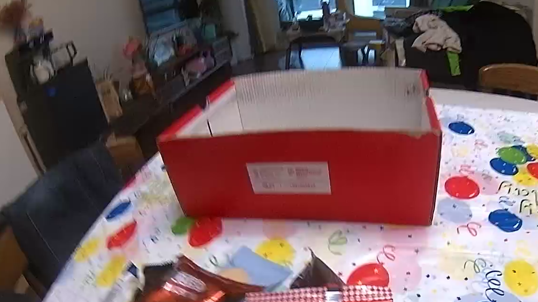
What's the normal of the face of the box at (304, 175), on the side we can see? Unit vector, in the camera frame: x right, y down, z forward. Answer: x=-0.29, y=0.51, z=-0.81
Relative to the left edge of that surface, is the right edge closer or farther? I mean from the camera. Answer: Closer
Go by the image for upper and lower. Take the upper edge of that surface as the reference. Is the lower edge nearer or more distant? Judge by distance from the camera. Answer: More distant
